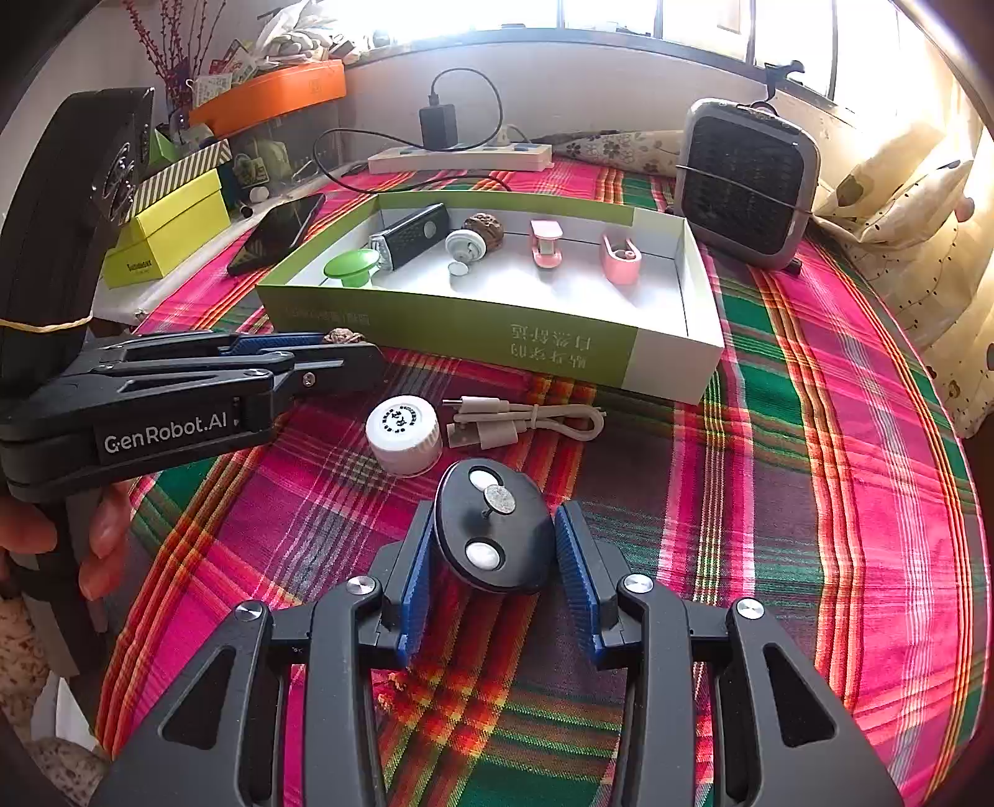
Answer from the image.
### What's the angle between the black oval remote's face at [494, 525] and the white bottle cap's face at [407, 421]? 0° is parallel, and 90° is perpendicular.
26 degrees

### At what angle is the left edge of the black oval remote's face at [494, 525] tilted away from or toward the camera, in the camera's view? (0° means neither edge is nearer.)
toward by 26 degrees

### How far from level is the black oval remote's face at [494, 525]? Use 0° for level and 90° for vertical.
27 degrees

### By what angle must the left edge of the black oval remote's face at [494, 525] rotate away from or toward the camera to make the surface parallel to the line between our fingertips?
turn it away from the camera by 24 degrees

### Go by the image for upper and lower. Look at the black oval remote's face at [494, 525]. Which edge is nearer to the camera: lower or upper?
lower

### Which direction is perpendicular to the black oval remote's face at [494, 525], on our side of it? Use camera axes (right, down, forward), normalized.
x=0.41, y=-0.61, z=-0.68

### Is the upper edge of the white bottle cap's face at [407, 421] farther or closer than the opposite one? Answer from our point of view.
farther

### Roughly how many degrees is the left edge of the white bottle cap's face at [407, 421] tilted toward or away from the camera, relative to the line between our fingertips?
away by 2 degrees

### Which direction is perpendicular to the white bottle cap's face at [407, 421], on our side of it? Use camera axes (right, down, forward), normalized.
x=-0.03, y=-0.66, z=-0.75

